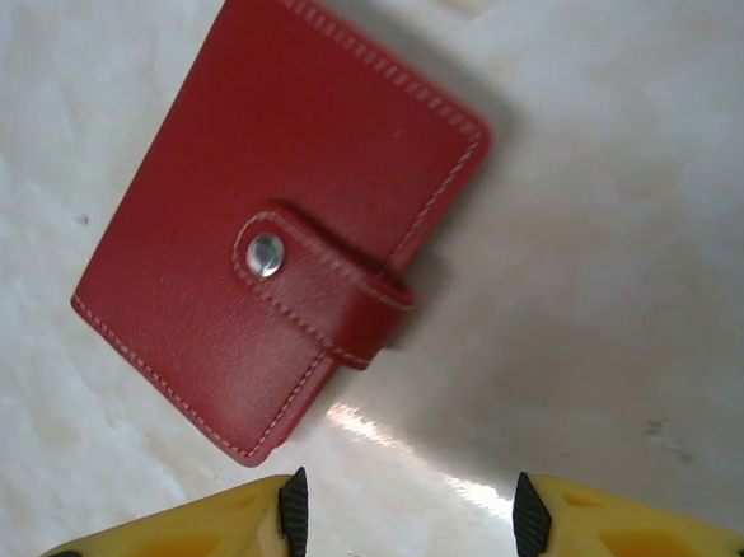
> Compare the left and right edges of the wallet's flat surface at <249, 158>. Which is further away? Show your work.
Normal (right, down, forward): x=-0.36, y=0.04, z=-0.93
Result: The left edge.
